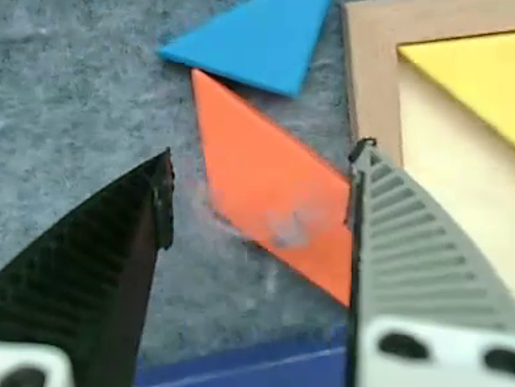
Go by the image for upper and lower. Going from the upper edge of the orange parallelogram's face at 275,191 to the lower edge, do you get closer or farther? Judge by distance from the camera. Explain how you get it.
Normal (right, down, forward): [0.04, 0.37, -0.93]
Result: Farther.
